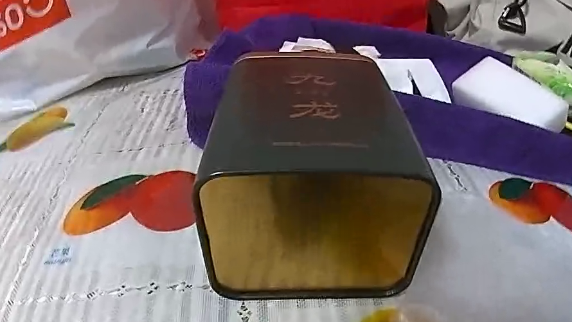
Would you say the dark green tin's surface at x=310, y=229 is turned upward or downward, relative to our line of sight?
Down

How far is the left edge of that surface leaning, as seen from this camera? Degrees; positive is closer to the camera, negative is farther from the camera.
4

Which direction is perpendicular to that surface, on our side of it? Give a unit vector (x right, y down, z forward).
x=0.00, y=0.55, z=-0.84

